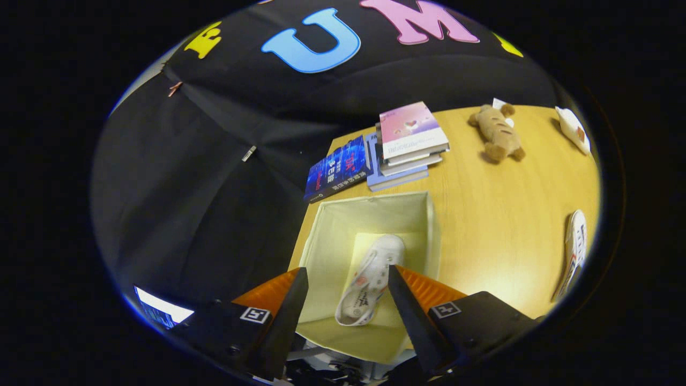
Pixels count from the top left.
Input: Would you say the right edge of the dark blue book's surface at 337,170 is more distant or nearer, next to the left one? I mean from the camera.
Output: nearer
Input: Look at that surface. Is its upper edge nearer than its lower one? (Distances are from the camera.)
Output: no
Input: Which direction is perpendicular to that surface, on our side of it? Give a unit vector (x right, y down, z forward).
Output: [-0.70, -0.40, -0.59]
